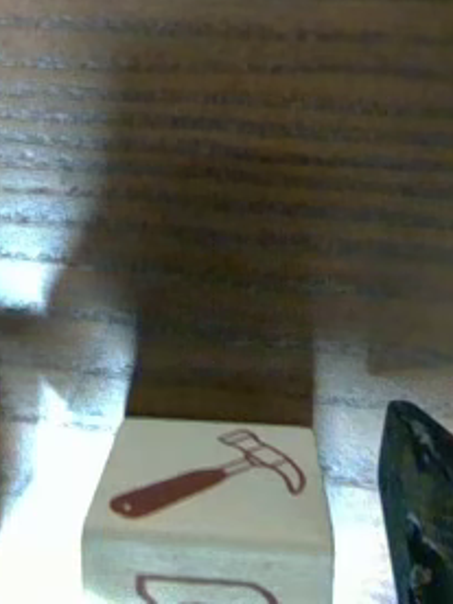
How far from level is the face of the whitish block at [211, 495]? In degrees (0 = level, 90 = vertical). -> 90°
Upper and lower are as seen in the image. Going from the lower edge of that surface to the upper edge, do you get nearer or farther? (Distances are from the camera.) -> Farther
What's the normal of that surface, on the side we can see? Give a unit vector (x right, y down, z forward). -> (0.05, -0.95, -0.31)
